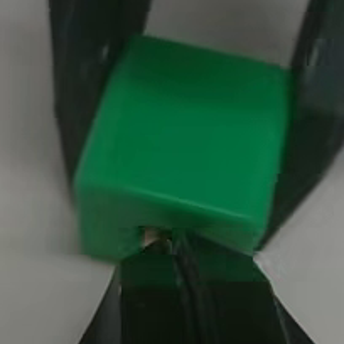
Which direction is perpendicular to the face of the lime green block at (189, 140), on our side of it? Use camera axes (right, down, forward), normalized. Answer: x=0.09, y=-0.48, z=-0.87
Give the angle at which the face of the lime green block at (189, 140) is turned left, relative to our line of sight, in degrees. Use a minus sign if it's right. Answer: -7
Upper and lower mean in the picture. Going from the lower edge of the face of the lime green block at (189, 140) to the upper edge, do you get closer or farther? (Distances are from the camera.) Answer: Farther.
